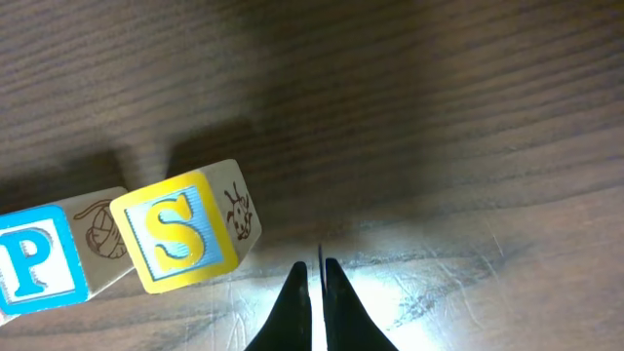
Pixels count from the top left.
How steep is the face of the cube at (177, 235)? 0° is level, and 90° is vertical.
2°

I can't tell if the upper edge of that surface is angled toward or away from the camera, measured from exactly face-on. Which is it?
Toward the camera

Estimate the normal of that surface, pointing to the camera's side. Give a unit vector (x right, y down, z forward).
(-0.02, 0.15, -0.99)

